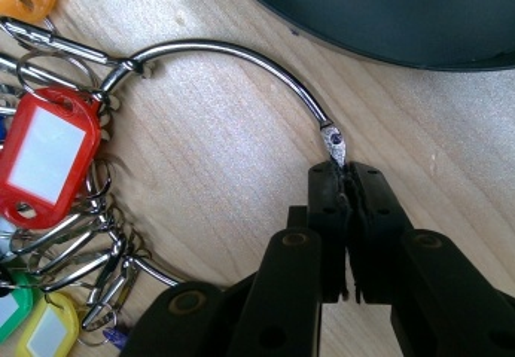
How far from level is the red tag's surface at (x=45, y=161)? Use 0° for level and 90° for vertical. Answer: 3°
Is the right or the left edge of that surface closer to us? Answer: Right
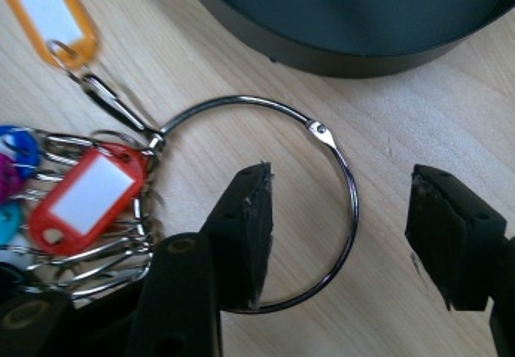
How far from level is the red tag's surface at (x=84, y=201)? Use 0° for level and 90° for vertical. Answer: 5°
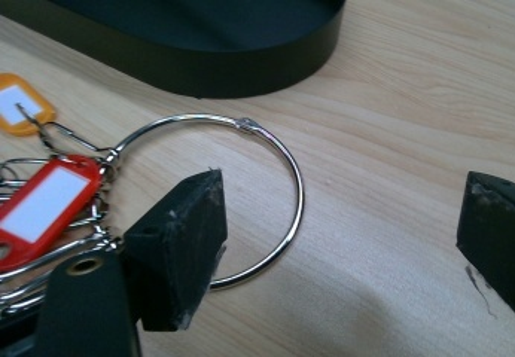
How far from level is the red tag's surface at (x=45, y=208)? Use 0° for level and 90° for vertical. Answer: 5°
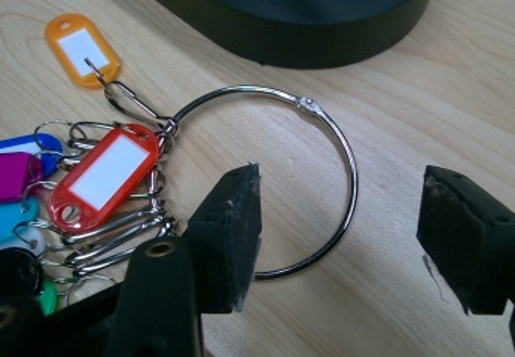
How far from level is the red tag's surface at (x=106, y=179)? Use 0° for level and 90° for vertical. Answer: 5°
